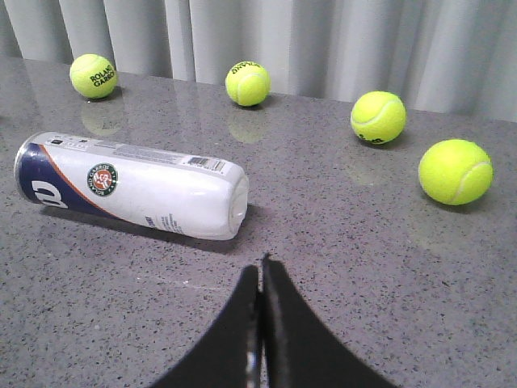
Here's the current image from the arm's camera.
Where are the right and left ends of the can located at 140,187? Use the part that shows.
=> 246,209 and 14,162
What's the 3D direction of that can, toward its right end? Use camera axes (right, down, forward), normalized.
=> [0.96, 0.19, -0.22]
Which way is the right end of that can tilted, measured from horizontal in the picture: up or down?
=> Down.
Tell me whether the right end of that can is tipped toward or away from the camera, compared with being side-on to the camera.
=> Toward.
